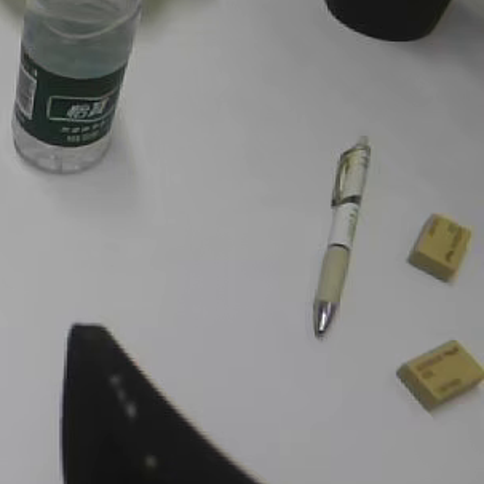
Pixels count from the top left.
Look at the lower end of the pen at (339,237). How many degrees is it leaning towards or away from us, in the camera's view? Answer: 43° towards
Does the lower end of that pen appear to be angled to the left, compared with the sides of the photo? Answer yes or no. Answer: yes
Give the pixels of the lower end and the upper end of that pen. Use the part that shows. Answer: (321,337) and (359,137)
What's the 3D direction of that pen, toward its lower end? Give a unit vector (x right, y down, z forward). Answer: (-0.21, 0.73, -0.65)
